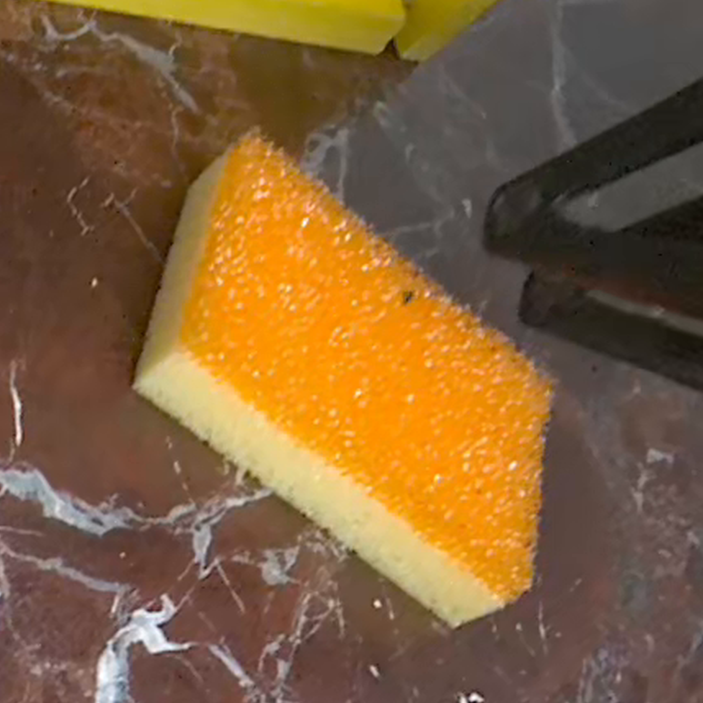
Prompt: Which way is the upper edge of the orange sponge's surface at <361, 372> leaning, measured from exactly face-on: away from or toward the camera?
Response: Away.

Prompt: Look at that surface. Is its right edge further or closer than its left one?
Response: Further.

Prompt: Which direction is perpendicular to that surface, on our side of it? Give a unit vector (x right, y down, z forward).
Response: (0.72, -0.43, -0.55)

